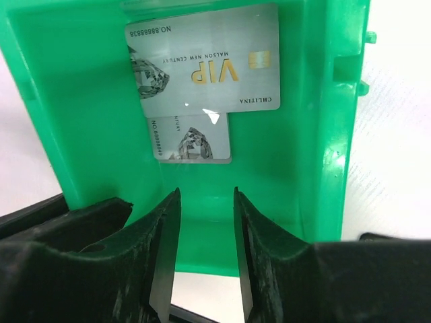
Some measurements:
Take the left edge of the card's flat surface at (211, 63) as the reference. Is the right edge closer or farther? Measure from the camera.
Closer
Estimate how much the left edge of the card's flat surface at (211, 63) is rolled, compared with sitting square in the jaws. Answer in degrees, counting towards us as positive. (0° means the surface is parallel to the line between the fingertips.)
-12
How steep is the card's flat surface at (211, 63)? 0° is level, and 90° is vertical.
0°
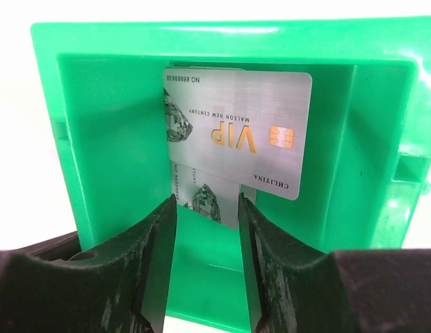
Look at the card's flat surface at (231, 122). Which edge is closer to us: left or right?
Right
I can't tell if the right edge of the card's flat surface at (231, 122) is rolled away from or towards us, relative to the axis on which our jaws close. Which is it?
Towards
